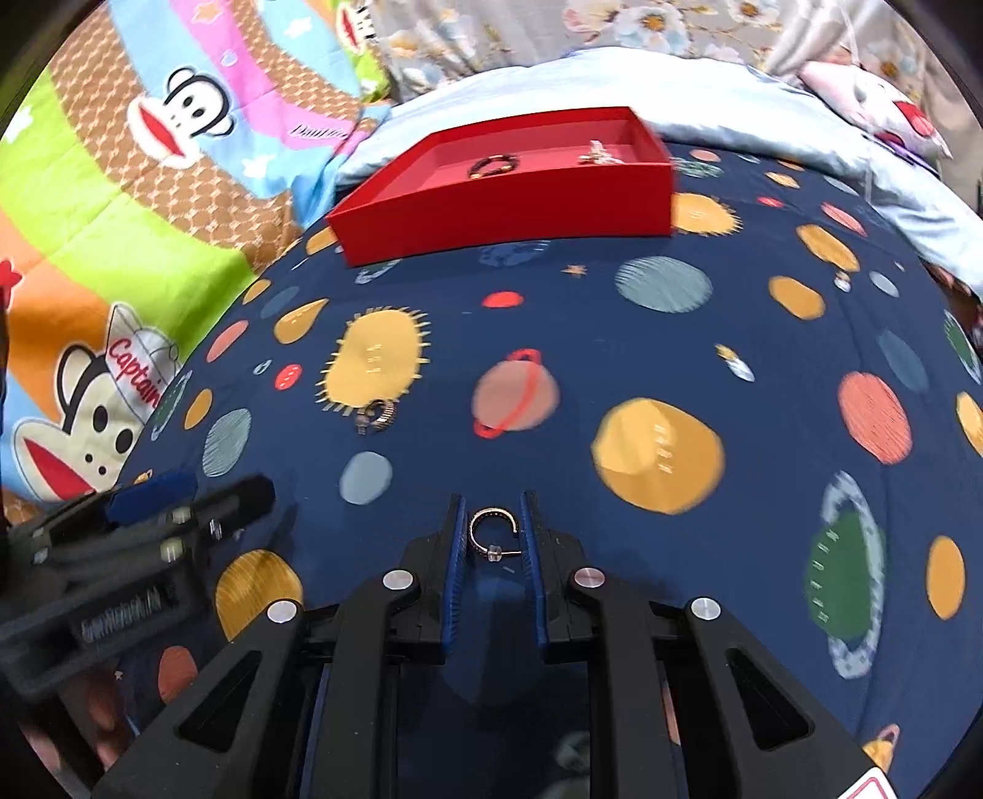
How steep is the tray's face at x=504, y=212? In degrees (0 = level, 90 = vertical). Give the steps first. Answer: Normal (right, down, forward): x=-0.19, y=0.82, z=-0.54
Up: x=-0.24, y=-0.60, z=-0.76
Result: 88°.
